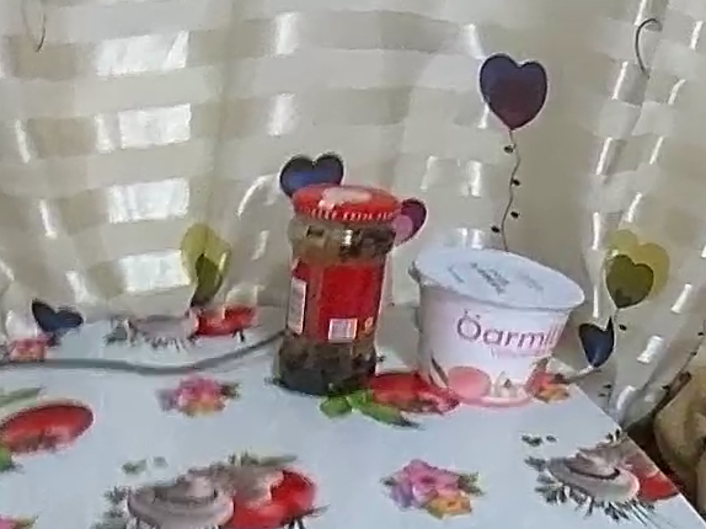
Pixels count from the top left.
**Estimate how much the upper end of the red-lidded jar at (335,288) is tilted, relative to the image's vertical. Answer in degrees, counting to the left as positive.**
-7

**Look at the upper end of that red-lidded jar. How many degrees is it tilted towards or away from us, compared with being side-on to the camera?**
Towards by 21 degrees

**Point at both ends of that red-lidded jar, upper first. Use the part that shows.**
(349,184) and (324,394)

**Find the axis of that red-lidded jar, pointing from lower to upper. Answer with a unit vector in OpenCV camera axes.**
x=0.10, y=-0.94, z=-0.33

